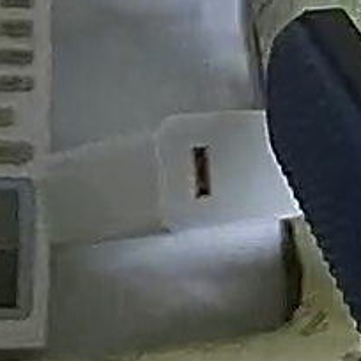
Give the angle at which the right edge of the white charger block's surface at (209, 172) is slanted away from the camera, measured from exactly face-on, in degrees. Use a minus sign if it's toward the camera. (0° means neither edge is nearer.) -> 36
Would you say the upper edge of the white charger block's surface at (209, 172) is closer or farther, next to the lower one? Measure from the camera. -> farther
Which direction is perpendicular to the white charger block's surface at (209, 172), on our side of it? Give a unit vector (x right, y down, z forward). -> [0.56, -0.11, -0.82]
